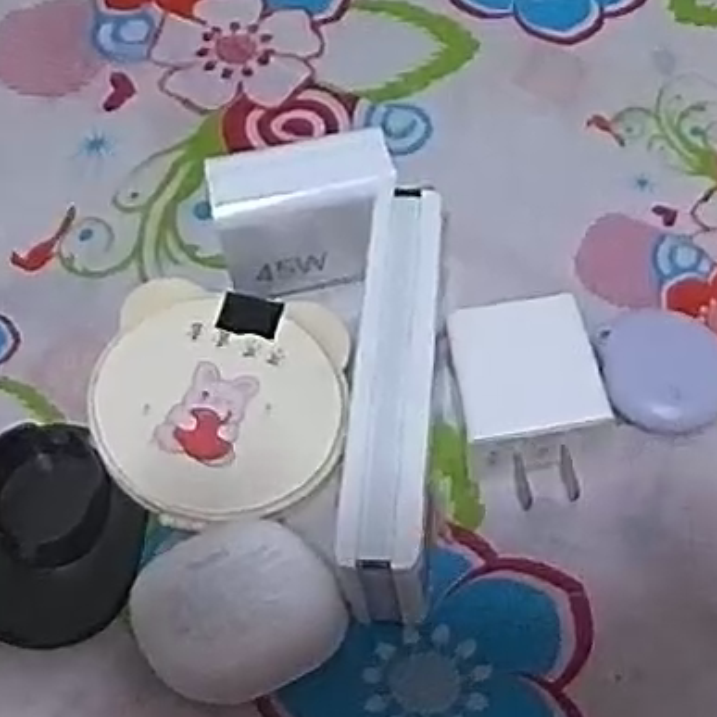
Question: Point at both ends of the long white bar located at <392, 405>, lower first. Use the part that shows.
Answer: <374, 621> and <409, 186>

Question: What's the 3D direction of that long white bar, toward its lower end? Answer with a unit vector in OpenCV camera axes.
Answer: (-0.09, 0.84, -0.54)

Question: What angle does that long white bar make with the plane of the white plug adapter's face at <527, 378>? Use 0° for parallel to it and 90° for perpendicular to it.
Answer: 1 degree

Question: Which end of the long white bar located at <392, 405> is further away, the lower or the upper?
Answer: the upper end

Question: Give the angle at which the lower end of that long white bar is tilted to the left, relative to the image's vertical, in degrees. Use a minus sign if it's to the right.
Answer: 5

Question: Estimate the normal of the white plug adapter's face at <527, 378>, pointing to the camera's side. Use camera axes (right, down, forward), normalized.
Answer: (-0.07, -0.56, -0.83)

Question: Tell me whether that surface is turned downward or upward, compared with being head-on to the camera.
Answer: upward

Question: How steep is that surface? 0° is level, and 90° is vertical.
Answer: 1 degree

